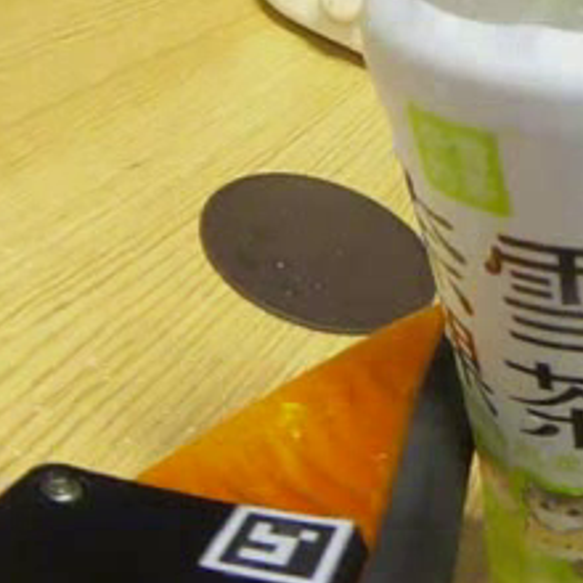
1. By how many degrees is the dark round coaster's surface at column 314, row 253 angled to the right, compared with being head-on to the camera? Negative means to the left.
12
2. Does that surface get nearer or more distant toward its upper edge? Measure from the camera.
More distant.
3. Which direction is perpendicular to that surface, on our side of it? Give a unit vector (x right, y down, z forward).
[0.15, -0.56, -0.82]
